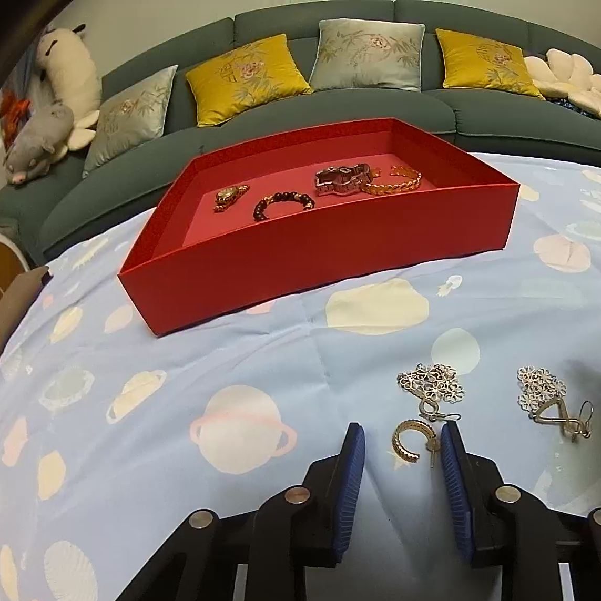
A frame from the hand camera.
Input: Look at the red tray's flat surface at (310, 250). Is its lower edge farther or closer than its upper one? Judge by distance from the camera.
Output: Farther
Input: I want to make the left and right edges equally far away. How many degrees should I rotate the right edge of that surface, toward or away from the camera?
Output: Turn it toward the camera by 10°
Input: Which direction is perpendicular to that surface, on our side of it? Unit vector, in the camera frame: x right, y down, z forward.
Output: [0.14, 0.64, -0.75]
